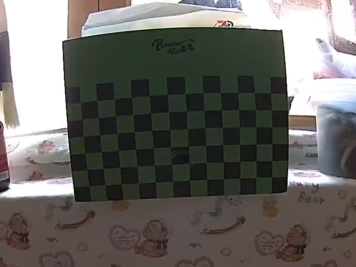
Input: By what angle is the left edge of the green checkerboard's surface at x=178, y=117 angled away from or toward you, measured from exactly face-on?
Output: 2 degrees toward me.
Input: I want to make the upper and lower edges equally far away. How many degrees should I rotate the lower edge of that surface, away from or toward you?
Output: Turn it 1 degree toward me.
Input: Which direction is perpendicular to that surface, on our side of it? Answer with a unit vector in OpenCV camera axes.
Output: x=0.03, y=0.06, z=-1.00
